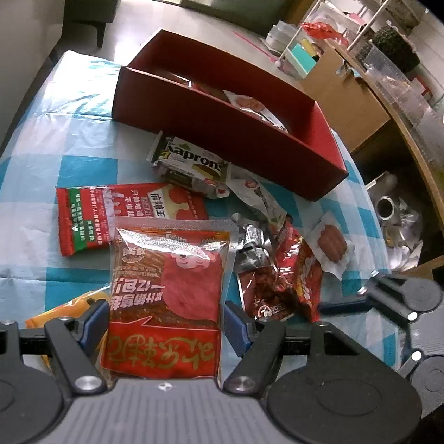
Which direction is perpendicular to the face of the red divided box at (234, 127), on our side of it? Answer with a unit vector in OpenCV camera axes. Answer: [-0.06, 0.81, -0.58]
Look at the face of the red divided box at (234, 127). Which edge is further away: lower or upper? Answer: Lower.
